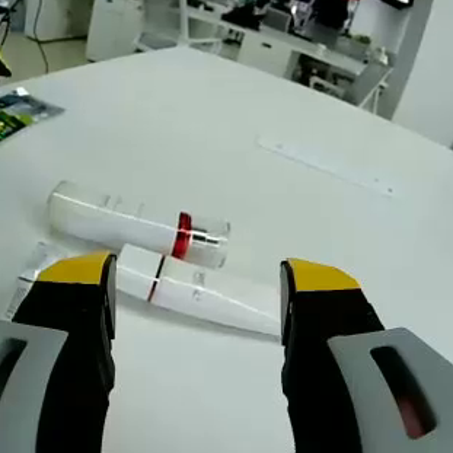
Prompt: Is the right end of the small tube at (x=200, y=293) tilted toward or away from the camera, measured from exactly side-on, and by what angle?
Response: away by 11°

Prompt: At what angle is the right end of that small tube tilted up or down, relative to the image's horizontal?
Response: down by 18°

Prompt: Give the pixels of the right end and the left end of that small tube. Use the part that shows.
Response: (x=286, y=316) and (x=115, y=262)

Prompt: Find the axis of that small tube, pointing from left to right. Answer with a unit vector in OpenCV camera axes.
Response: [0.92, 0.33, 0.19]

